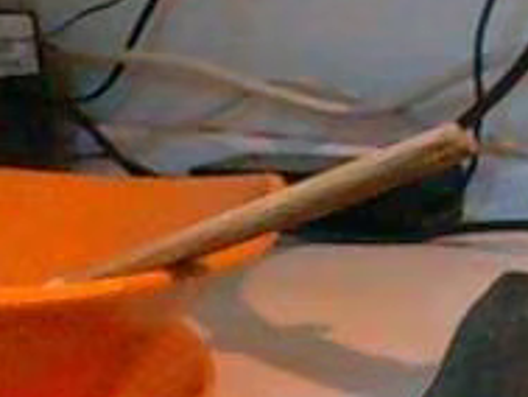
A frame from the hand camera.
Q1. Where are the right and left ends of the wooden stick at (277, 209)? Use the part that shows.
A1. (473, 135) and (62, 291)

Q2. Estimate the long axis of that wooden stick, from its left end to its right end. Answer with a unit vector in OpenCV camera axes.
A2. [0.76, -0.31, -0.57]

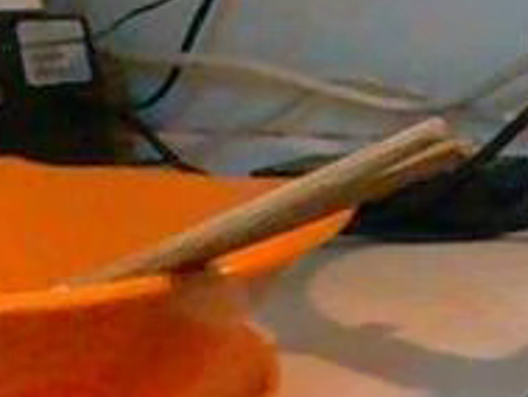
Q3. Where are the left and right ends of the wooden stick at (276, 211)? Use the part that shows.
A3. (75, 295) and (457, 135)

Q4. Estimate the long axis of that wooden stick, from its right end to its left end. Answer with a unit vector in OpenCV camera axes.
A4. [-0.88, 0.40, 0.27]

